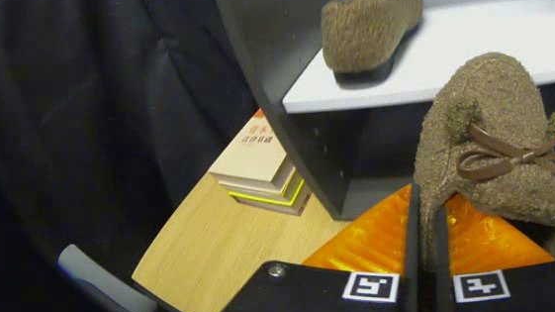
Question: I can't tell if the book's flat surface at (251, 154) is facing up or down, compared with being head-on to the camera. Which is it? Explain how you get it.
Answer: Normal (right, down, forward): x=-0.41, y=-0.69, z=-0.60
Result: up

